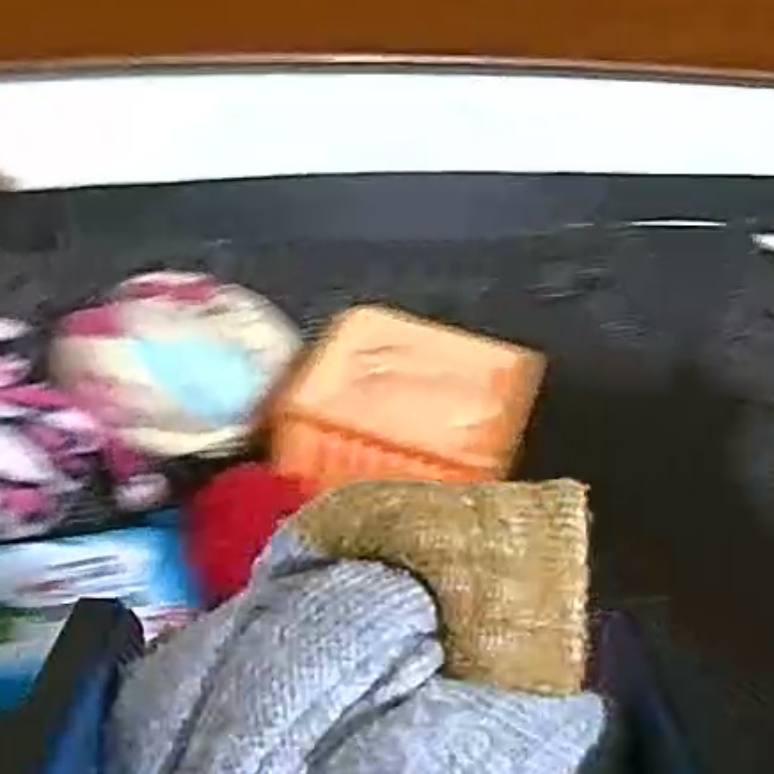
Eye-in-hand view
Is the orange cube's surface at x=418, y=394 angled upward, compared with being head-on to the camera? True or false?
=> true
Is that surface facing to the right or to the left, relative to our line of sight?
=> right
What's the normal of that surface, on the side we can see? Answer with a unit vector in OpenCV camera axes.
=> (0.17, -0.75, -0.63)
